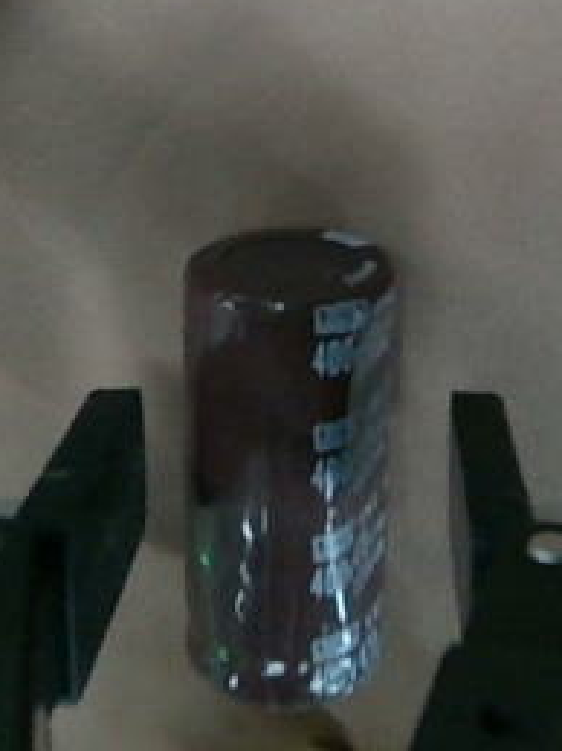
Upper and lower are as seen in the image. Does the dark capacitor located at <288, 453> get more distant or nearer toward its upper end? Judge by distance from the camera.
nearer
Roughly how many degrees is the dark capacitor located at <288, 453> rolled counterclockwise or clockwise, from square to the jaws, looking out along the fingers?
3 deg CW
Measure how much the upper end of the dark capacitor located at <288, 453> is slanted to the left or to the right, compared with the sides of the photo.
2 deg right
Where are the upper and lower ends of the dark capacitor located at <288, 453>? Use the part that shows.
<295, 229> and <281, 706>
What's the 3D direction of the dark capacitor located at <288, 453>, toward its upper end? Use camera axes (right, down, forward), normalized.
[0.02, -0.91, -0.41]
